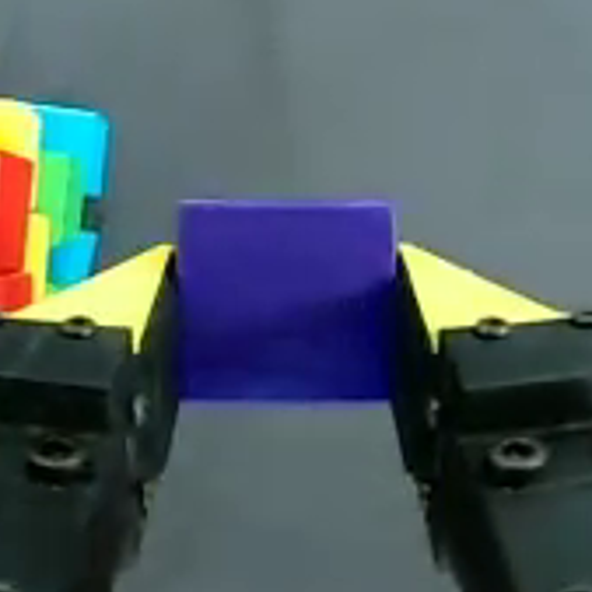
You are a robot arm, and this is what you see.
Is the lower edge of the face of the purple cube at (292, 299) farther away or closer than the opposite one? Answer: Farther away.
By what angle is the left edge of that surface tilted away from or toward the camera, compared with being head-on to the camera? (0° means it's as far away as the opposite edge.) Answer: Toward the camera by 1°.
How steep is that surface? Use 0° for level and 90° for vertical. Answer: 5°.
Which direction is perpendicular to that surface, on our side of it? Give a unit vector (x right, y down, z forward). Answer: [0.03, 0.15, -0.99]
